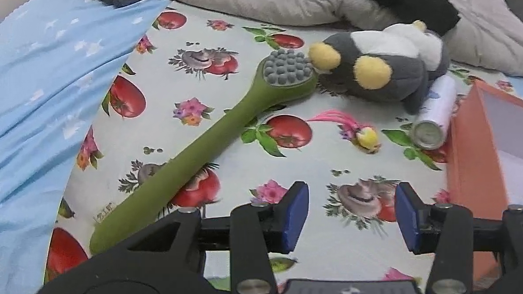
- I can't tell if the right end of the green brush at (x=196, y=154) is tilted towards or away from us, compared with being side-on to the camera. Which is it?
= away
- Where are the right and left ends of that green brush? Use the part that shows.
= (x=307, y=58) and (x=94, y=256)
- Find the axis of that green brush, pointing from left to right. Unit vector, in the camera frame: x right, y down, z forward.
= (0.54, -0.57, 0.62)
